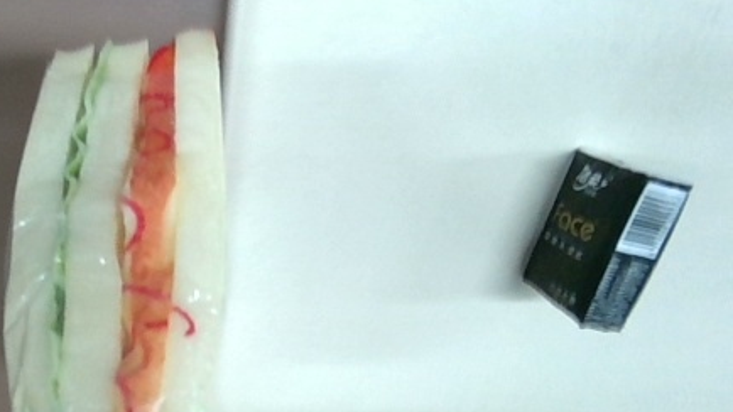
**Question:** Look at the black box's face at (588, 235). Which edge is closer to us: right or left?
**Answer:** The right edge.

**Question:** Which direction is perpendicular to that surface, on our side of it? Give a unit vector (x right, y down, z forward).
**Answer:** [-0.87, -0.21, -0.44]

